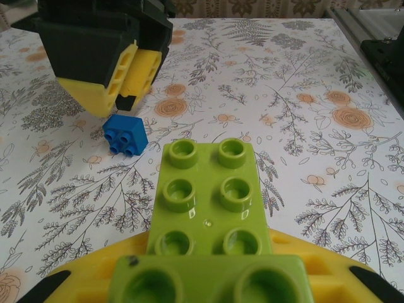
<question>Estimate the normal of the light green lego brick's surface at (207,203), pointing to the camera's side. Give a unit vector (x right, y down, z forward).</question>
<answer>x=-0.03, y=-0.67, z=-0.74</answer>
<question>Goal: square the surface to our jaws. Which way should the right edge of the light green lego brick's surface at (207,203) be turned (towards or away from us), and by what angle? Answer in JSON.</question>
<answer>{"turn": "none", "degrees": 0}</answer>
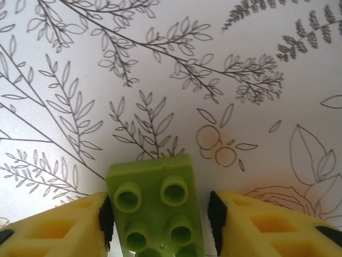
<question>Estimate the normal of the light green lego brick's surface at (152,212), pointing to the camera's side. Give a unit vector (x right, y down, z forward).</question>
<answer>x=0.05, y=0.23, z=-0.97</answer>
